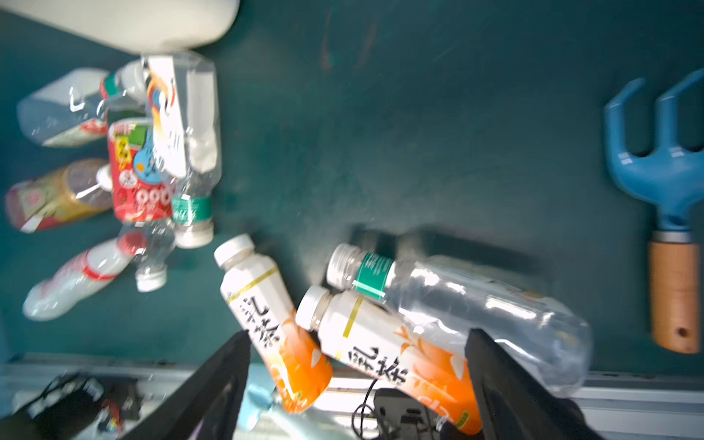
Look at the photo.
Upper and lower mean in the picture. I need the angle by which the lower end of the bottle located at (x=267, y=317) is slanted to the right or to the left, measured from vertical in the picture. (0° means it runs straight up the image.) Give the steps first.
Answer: Ends: lower (x=312, y=403); upper (x=227, y=241)
Result: Right by 28°.
